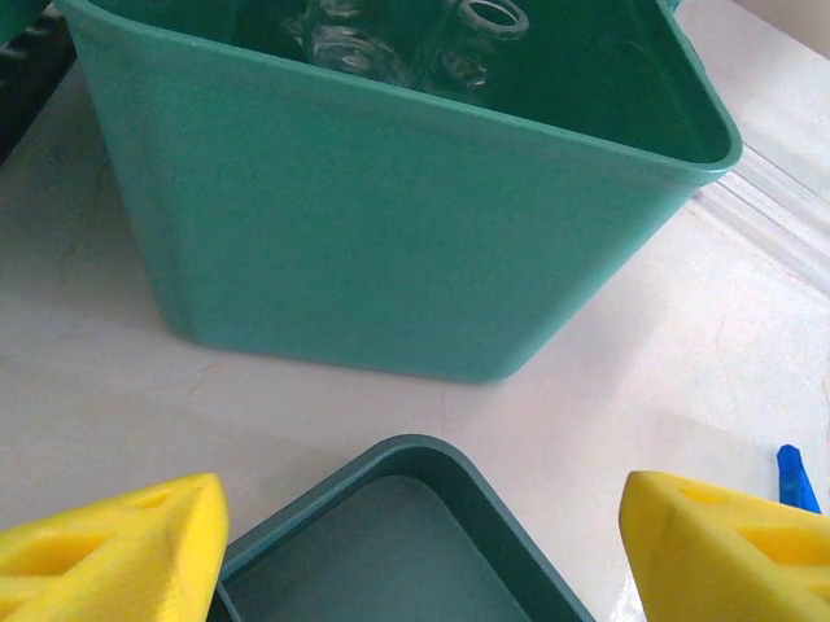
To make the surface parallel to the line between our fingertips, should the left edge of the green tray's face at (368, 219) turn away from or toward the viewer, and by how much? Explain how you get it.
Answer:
Normal (right, down, forward): (-0.02, 0.84, -0.54)
Line between the fingertips: (1.00, -0.02, -0.02)
Result: Turn it 1 deg toward the viewer.
